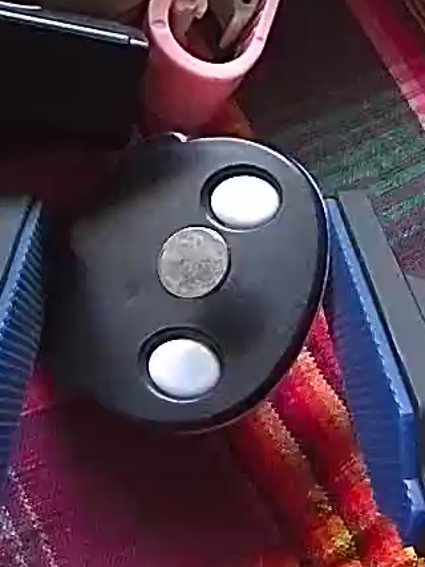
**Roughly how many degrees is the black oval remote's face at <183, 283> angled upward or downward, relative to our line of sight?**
7° upward.

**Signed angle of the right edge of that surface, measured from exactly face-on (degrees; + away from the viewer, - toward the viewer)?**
-7

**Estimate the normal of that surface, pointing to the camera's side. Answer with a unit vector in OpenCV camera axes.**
x=-0.09, y=-0.12, z=-0.99

